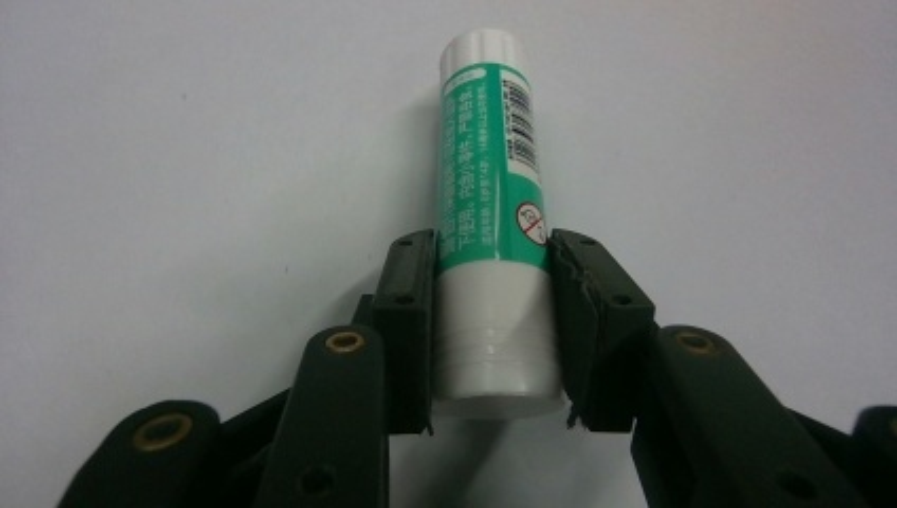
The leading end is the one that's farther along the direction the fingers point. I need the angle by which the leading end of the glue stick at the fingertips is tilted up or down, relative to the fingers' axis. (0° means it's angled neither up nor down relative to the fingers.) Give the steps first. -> Ends: upper (486,29); lower (498,418)
Axis, lower to upper (right, down, forward): (0.01, -0.90, 0.44)
Fingers: (0.00, -0.30, 0.95)
Result: 46° up.
